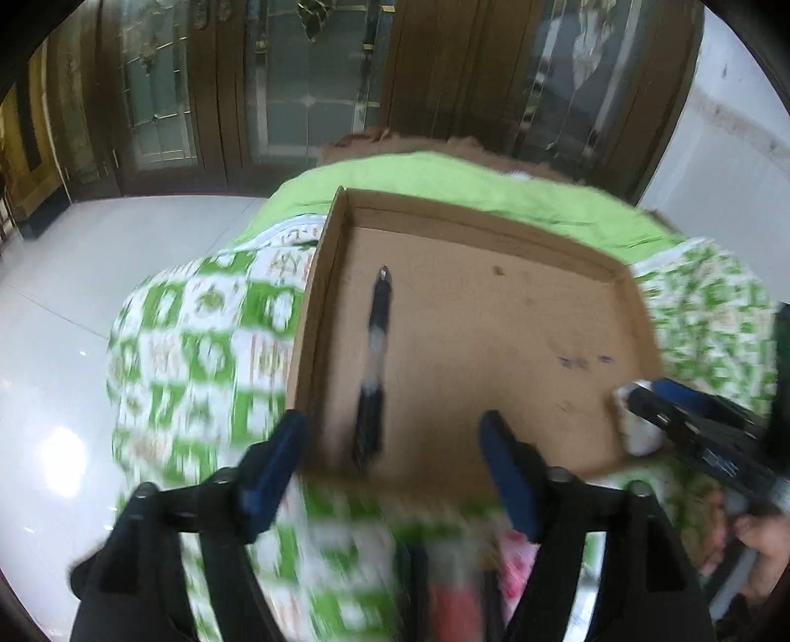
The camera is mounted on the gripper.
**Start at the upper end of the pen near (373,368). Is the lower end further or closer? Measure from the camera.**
closer

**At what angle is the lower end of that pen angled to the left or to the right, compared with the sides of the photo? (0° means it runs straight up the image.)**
5° left

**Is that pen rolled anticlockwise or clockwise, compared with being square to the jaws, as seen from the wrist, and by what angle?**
4° clockwise

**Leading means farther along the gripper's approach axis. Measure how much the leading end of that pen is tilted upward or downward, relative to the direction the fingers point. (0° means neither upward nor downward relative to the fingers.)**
46° up

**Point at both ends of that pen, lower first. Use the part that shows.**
(366,471) and (383,265)

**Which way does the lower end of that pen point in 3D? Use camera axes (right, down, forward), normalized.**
[-0.05, 0.86, -0.51]

